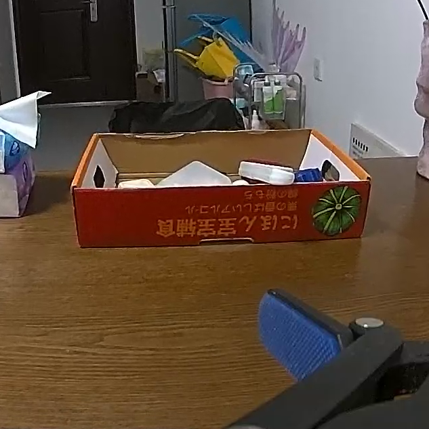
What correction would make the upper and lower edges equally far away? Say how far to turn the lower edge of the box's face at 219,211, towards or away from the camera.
Turn it towards the camera by 27 degrees
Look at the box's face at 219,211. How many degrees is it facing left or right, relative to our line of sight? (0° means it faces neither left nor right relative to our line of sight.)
Right by 8 degrees
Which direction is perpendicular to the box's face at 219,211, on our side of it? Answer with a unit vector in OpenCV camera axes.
x=0.11, y=0.45, z=-0.88
